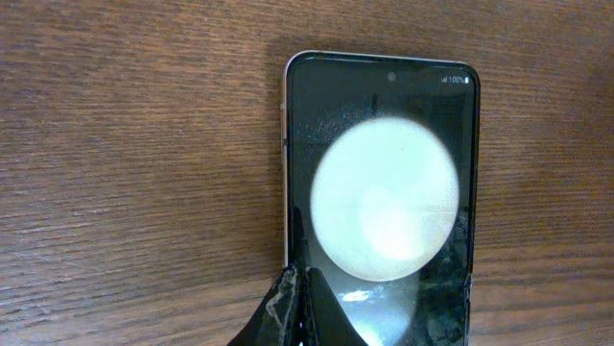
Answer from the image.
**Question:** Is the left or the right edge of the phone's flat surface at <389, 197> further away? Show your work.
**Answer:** Normal (right, down, forward): x=0.24, y=0.10, z=-0.97
Result: the right edge

